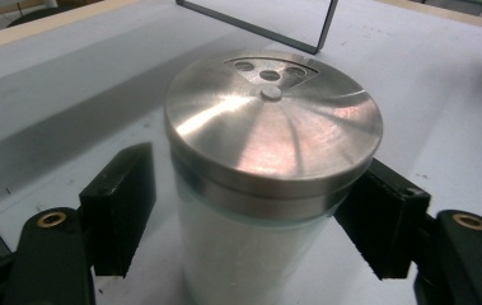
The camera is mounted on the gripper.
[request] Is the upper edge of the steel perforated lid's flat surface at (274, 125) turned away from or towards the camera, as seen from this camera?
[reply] away
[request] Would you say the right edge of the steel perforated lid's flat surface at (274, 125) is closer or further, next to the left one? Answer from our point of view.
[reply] further
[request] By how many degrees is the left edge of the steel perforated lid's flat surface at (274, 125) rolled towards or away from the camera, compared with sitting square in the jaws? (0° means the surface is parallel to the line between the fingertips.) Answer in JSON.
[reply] {"direction": "towards", "degrees": 2}
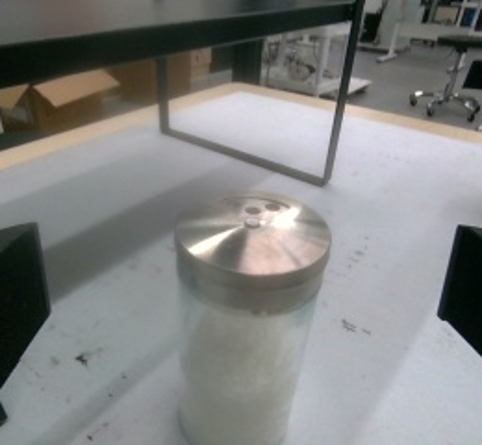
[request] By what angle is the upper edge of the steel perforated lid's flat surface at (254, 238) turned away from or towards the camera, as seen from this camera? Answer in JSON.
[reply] {"direction": "away", "degrees": 53}
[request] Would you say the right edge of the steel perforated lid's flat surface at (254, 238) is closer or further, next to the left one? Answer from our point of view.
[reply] further
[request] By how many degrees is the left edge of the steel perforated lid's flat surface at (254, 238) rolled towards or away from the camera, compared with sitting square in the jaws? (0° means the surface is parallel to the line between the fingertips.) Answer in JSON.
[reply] {"direction": "towards", "degrees": 1}
